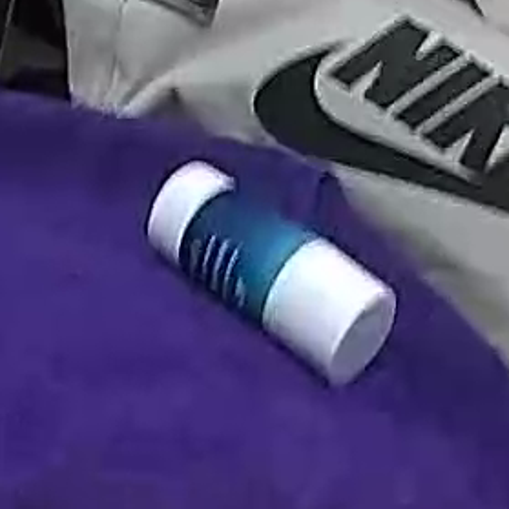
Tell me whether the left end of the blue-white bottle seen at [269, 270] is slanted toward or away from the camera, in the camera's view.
away
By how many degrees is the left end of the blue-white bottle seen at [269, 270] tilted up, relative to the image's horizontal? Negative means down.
35
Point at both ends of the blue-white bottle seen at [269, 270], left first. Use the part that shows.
[155, 194] and [378, 352]
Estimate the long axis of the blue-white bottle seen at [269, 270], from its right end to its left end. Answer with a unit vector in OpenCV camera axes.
(-0.76, -0.50, 0.42)
